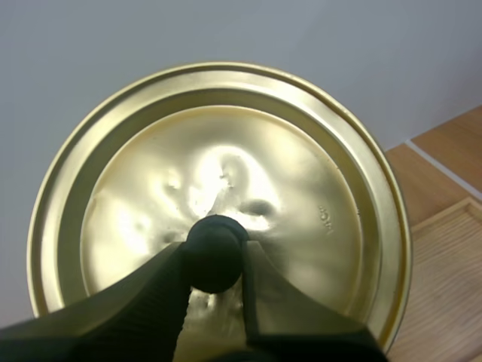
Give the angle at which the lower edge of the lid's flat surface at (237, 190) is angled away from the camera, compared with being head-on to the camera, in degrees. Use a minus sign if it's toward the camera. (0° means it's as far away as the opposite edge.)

-6

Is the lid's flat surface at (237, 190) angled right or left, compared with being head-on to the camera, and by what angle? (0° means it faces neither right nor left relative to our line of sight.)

Left by 3°

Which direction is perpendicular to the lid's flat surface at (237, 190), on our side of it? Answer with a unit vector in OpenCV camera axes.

(-0.04, -0.13, -0.99)

